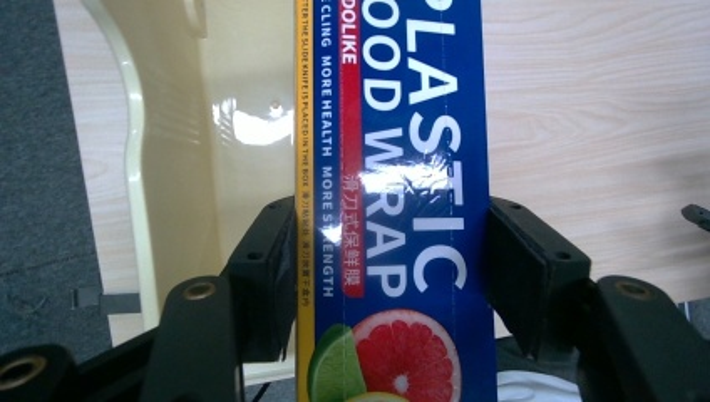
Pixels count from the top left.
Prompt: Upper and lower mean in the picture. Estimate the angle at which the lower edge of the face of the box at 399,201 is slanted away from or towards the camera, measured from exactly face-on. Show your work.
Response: Normal (right, down, forward): [0.13, -0.14, -0.98]
Result: Towards the camera by 8 deg.

